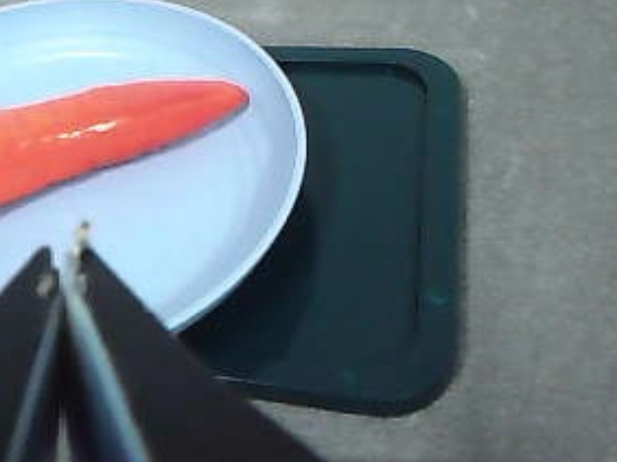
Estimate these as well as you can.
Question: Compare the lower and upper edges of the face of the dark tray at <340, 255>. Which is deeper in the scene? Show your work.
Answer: Normal (right, down, forward): (-0.03, -0.65, -0.76)
Result: the upper edge

